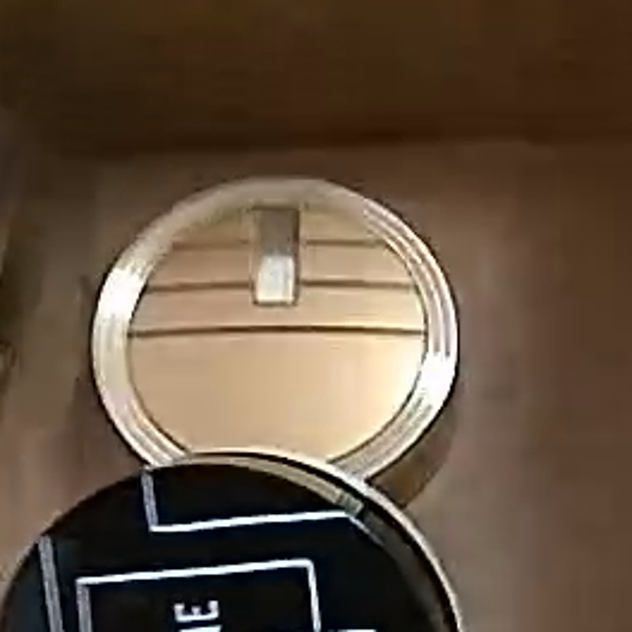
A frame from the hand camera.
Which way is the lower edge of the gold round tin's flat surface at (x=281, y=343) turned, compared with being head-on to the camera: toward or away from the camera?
Toward.

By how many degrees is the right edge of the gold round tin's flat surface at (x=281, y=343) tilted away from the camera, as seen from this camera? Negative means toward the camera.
-6

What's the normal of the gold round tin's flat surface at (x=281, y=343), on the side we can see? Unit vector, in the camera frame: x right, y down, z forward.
(-0.07, -0.43, -0.90)

